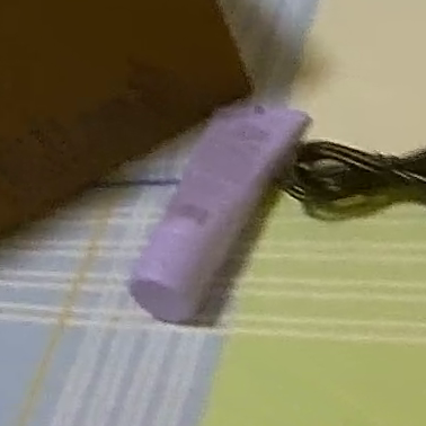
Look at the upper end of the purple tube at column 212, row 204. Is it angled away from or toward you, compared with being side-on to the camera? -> away
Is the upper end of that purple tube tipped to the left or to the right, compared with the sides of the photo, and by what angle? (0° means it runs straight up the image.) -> 29 deg right
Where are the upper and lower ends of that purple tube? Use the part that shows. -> column 273, row 95 and column 151, row 314
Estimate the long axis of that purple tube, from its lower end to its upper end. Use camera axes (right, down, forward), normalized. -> [0.39, -0.70, 0.60]
